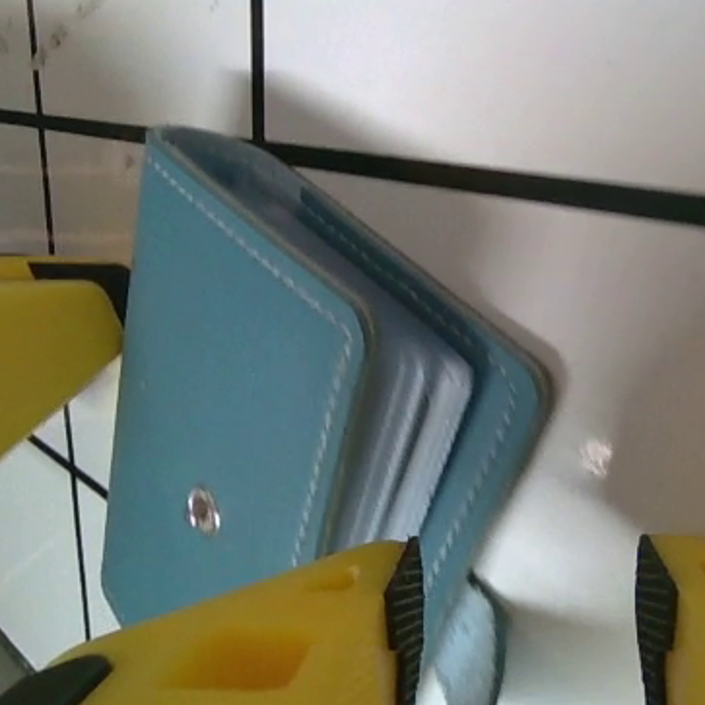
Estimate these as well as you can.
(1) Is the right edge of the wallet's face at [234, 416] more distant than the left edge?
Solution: Nope
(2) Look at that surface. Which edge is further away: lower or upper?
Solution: Lower
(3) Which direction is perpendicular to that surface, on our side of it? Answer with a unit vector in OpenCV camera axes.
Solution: x=-0.78, y=0.17, z=-0.60
